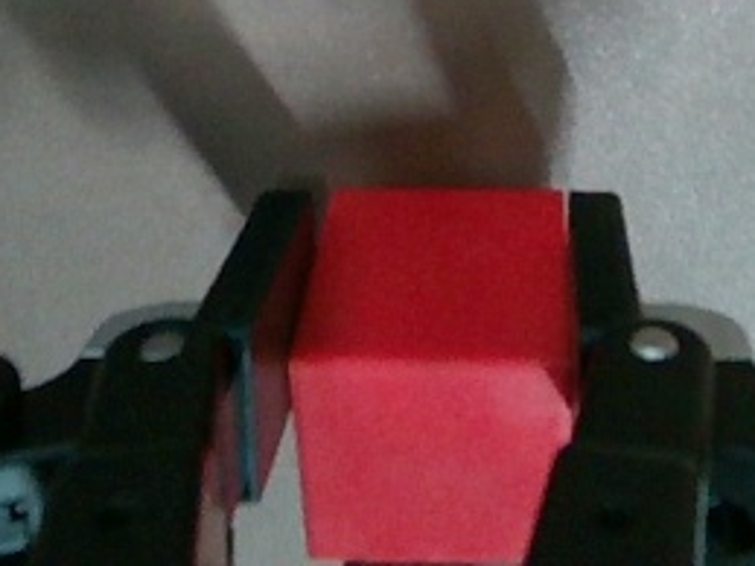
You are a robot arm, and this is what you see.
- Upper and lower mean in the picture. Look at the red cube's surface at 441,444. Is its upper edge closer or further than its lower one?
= closer
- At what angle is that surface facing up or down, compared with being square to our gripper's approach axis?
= down by 16°
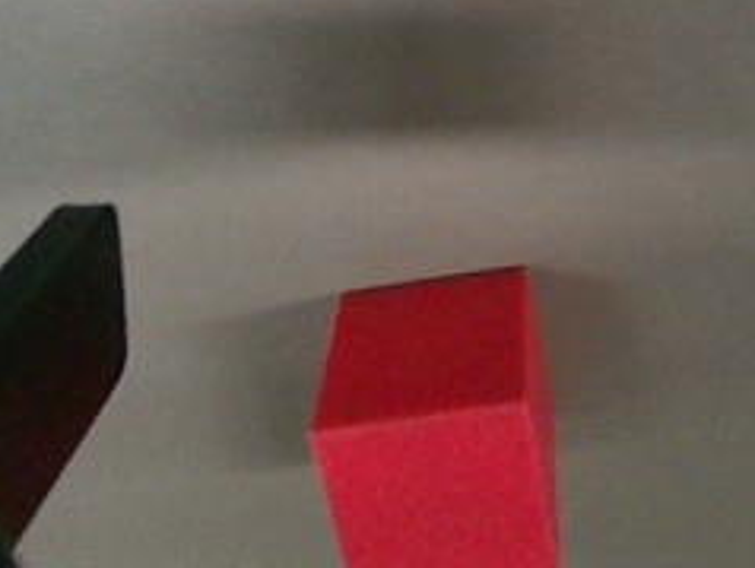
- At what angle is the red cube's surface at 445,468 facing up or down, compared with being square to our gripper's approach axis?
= down by 7°
